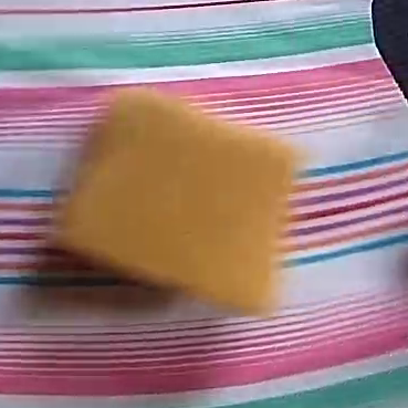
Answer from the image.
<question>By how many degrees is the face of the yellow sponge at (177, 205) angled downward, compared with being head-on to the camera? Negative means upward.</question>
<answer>-7</answer>
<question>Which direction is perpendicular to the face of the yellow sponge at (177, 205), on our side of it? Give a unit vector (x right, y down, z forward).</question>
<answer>x=0.15, y=-0.12, z=-0.98</answer>
